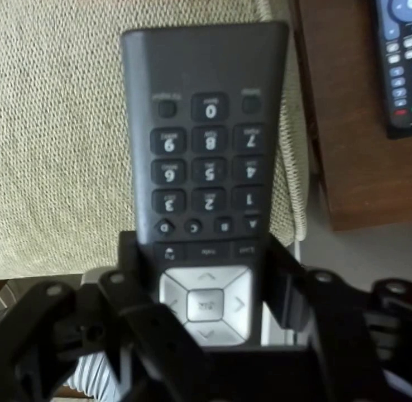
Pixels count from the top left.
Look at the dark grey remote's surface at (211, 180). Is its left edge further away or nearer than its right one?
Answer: Nearer
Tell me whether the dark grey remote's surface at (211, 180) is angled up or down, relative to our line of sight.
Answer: Down
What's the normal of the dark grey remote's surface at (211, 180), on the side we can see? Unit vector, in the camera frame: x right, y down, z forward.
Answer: x=0.14, y=0.37, z=-0.92
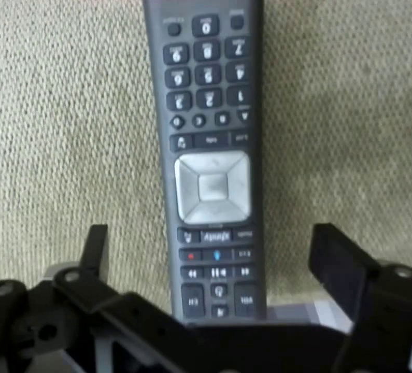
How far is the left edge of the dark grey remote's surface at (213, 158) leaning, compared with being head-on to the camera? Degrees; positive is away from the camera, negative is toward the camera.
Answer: -5
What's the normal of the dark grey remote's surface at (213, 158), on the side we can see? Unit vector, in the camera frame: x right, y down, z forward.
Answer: x=0.06, y=0.24, z=-0.97
